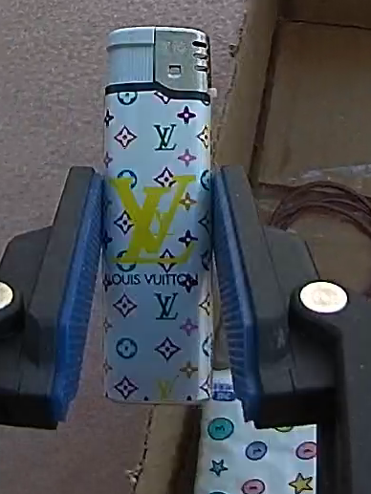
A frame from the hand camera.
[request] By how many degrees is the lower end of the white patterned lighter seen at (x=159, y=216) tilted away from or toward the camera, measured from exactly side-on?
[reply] 3 deg toward
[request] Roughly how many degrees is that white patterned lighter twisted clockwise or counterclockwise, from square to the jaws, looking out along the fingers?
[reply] 1 deg clockwise
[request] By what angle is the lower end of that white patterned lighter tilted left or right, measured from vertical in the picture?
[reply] 0 deg
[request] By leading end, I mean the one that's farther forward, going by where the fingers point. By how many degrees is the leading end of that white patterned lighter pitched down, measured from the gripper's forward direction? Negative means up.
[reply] -55
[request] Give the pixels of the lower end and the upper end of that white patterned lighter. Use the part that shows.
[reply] (x=157, y=403) and (x=160, y=27)
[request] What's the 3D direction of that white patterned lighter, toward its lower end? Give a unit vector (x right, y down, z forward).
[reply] [0.00, 1.00, 0.00]
